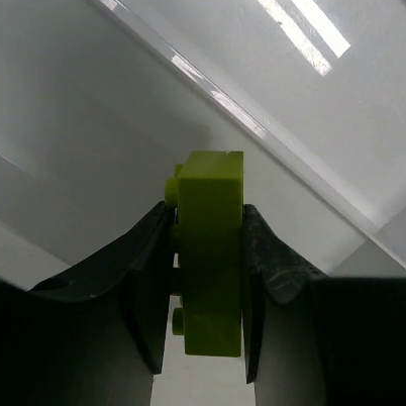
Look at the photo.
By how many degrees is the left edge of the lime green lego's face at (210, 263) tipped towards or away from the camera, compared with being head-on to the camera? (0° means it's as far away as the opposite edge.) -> 6° away
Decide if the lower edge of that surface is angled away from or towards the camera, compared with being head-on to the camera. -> away
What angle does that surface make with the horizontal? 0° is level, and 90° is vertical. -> 14°
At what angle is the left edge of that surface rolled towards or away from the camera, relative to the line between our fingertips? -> 3° away
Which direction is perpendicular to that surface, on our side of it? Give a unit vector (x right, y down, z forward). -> x=-0.11, y=0.35, z=-0.93
